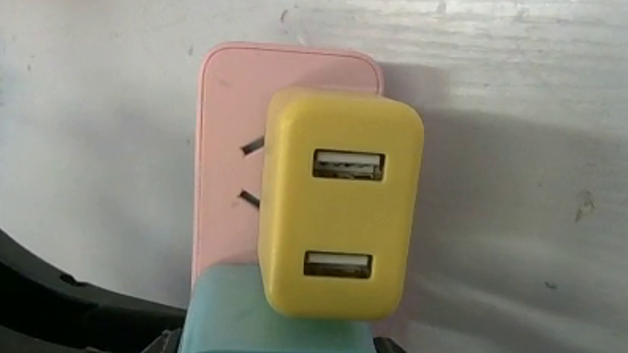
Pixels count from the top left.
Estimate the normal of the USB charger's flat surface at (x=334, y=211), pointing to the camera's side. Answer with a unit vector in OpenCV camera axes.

[0.03, 0.18, -0.98]

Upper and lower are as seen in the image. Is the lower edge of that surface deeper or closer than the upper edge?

deeper

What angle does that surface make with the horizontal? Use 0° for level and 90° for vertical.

42°

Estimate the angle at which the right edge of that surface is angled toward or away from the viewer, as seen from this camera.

4° away

